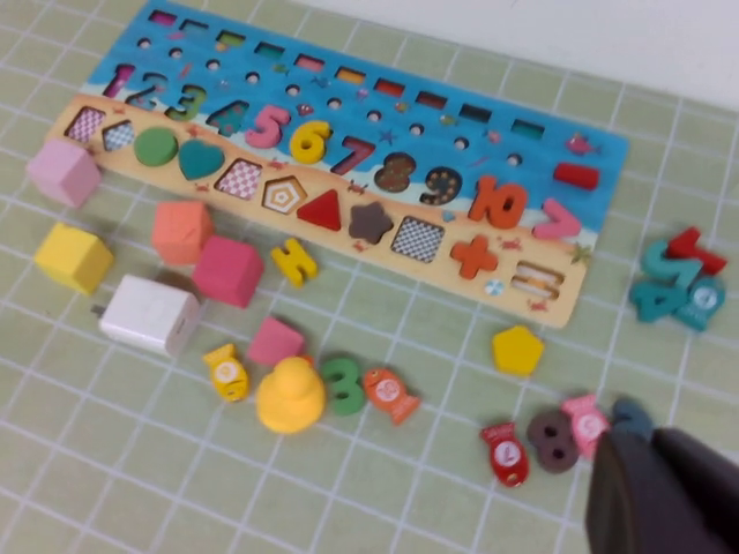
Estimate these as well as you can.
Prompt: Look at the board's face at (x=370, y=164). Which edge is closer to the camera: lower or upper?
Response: Lower.

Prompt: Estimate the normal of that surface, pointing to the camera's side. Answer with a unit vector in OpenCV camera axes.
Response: x=0.01, y=-0.45, z=-0.89

